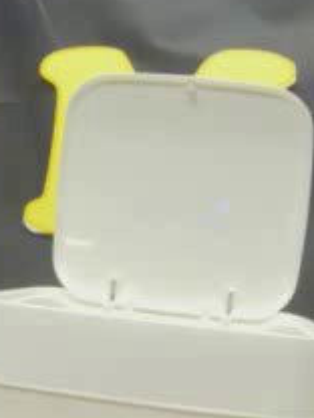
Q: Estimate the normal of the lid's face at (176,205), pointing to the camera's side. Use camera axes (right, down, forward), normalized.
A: [-0.09, -0.05, -0.99]
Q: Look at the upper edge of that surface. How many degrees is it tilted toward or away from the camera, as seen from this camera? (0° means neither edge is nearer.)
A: Away from the camera by 3 deg
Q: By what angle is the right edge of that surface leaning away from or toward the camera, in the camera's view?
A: Toward the camera by 4 deg
